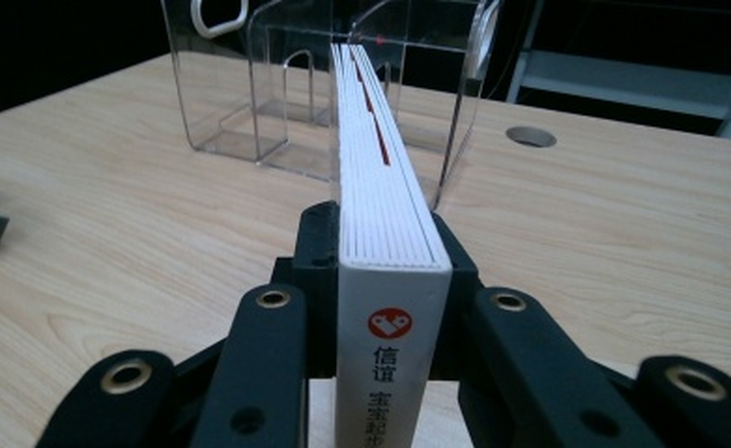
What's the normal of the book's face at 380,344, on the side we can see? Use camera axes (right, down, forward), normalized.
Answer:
x=0.07, y=0.46, z=-0.89
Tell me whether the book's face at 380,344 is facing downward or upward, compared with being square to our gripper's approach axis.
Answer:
down
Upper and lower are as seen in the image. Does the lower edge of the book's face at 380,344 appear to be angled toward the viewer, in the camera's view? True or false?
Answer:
false
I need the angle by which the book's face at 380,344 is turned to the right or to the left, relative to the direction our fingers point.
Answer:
0 degrees
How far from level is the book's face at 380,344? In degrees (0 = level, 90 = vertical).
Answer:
79 degrees
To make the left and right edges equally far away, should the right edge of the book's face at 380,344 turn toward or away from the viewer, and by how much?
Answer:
turn it toward the viewer by 7 degrees
